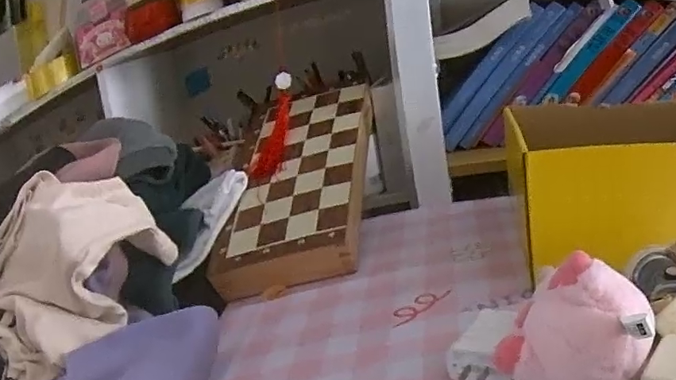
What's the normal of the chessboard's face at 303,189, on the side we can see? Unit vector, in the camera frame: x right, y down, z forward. [-0.28, -0.72, -0.63]
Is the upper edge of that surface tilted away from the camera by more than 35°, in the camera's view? Yes
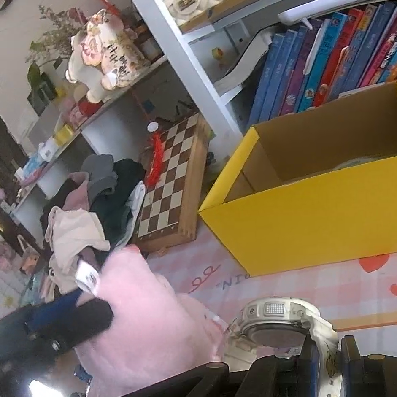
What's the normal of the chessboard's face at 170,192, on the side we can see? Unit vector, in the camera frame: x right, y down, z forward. [-0.68, -0.39, -0.62]
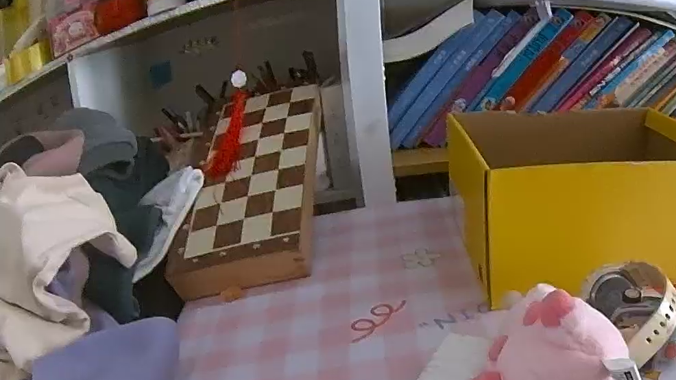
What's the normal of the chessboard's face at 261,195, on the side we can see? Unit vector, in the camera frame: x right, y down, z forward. [-0.18, -0.70, -0.69]
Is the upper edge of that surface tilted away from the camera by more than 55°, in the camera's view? No
